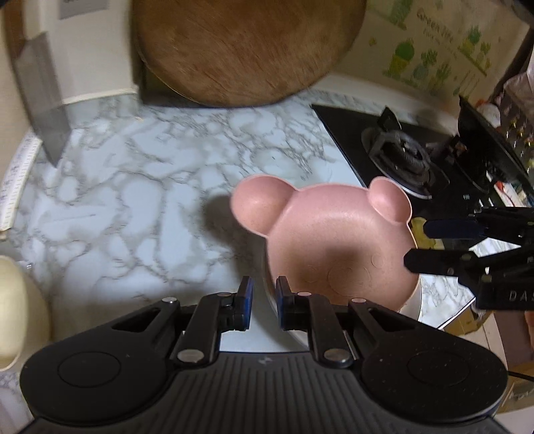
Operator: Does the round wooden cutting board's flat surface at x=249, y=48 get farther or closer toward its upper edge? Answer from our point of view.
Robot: closer
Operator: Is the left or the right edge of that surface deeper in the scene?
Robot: right
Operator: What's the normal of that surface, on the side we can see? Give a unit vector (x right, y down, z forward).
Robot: x=0.37, y=0.83, z=-0.42
